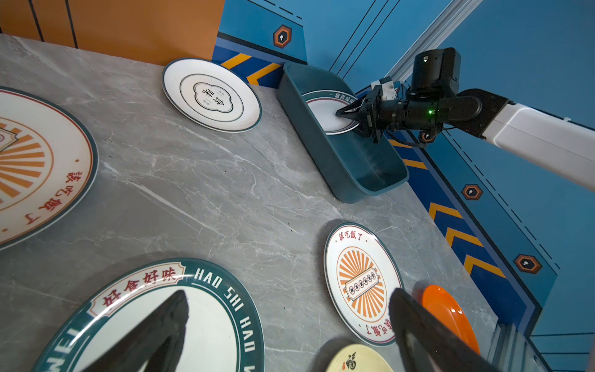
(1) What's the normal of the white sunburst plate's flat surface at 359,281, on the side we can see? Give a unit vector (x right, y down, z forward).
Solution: x=0.53, y=-0.50, z=-0.69
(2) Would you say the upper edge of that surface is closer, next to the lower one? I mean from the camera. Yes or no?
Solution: no
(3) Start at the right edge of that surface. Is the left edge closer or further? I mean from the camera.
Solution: closer
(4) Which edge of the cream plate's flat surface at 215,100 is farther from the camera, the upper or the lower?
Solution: upper
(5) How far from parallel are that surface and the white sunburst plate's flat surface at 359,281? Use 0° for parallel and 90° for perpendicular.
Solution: 1°
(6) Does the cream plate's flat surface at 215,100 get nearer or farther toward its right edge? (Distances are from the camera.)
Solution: farther
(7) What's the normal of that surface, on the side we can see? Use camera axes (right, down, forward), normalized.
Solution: x=0.52, y=-0.50, z=-0.69
